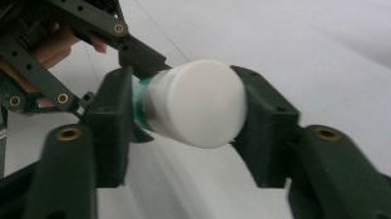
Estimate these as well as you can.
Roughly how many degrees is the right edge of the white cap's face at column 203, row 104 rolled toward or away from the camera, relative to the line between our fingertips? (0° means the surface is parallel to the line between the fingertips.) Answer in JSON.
{"direction": "away", "degrees": 11}
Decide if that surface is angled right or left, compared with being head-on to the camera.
right
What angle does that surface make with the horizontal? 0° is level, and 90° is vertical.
50 degrees
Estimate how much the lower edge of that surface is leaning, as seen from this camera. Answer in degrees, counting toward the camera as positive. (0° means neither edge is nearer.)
-1
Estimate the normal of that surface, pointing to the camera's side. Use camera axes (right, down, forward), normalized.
x=0.33, y=0.03, z=-0.94
